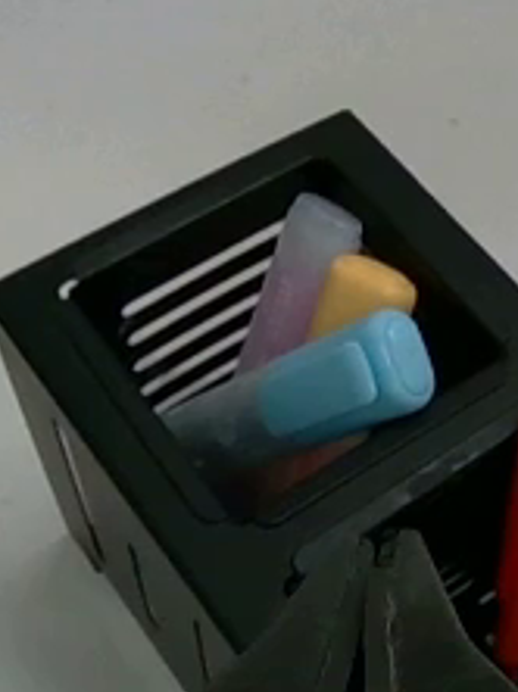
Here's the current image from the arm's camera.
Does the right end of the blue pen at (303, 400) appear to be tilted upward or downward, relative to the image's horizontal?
Up.

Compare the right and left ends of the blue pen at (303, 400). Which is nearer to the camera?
Right.

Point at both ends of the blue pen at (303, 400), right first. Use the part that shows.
(428, 352) and (176, 448)

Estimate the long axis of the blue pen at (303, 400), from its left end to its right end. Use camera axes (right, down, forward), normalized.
(0.63, -0.28, -0.73)

